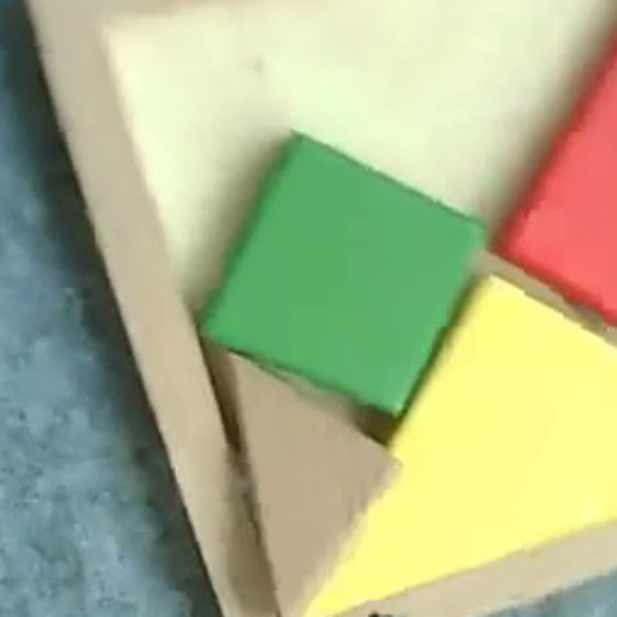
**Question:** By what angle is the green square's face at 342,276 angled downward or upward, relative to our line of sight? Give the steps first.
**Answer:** Normal (right, down, forward): (0.13, 0.08, -0.99)
Result: 3 deg down.

